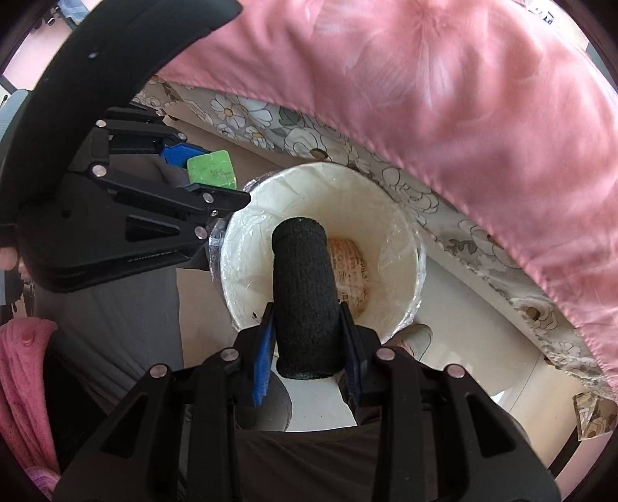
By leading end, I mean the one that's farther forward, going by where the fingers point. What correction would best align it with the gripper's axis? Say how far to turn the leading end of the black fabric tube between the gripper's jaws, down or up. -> turn it 43° down
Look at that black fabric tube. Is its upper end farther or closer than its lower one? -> farther
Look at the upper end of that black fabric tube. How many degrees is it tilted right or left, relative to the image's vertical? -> 6° left
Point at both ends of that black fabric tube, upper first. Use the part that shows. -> x=298, y=217 and x=313, y=378
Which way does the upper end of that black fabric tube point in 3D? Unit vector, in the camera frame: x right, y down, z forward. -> (-0.10, -0.84, 0.54)
